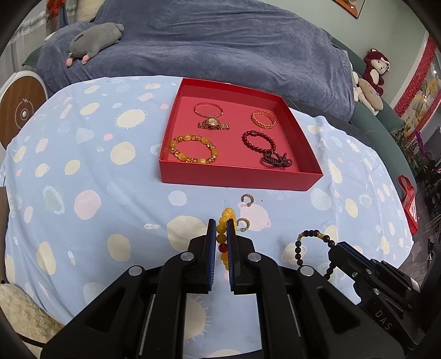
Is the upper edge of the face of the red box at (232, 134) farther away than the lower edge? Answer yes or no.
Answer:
Yes.
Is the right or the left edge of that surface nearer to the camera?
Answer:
The left edge.
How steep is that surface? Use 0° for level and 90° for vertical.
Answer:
1 degree.
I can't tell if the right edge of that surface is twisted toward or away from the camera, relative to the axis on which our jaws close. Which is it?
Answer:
Away from the camera.
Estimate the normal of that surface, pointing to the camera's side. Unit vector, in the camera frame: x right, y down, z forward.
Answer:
x=0.21, y=-0.54, z=-0.82
